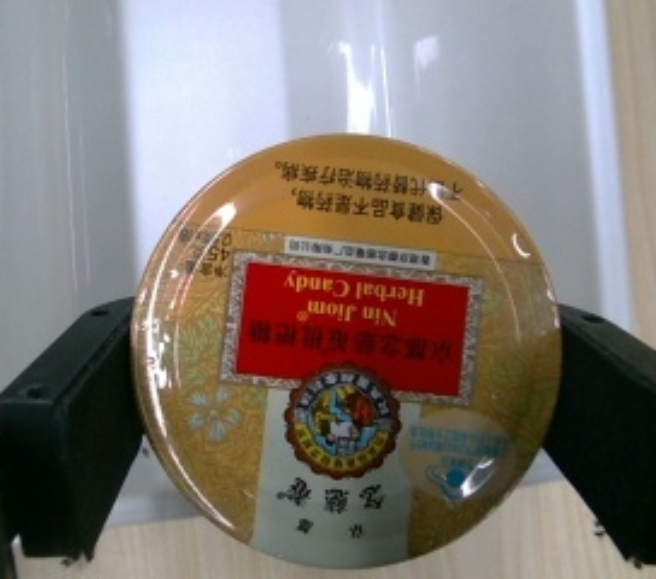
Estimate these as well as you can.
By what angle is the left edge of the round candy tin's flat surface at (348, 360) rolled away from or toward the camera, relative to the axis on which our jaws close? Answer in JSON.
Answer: {"direction": "toward", "degrees": 1}
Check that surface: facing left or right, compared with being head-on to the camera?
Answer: Right.
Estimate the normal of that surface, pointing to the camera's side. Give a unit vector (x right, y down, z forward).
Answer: [0.11, -0.02, -0.99]
